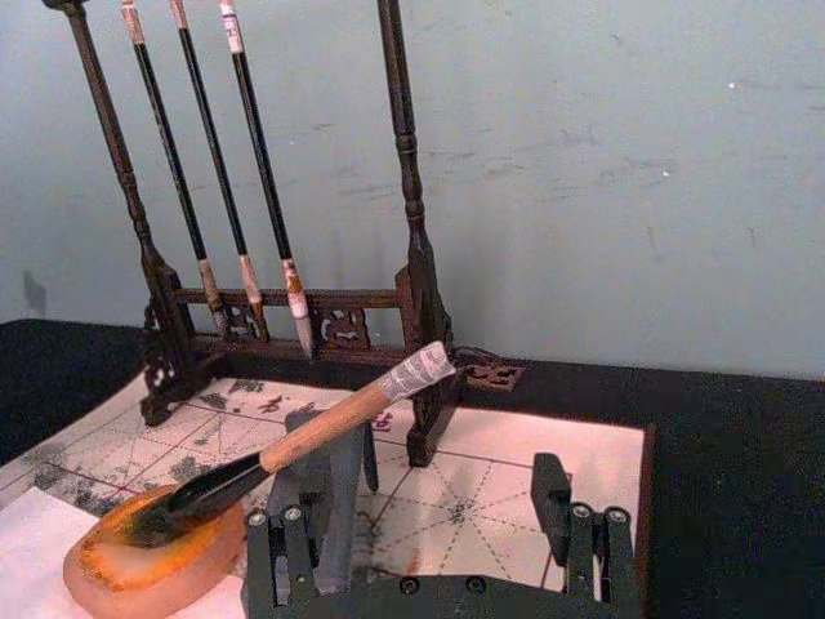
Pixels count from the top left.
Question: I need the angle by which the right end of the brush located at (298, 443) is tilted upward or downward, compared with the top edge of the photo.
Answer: upward by 31°

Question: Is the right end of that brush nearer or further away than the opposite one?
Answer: nearer

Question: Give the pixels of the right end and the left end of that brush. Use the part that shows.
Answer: (448, 354) and (113, 552)

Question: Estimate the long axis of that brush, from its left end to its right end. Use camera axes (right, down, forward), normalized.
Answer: x=0.80, y=-0.52, z=-0.30

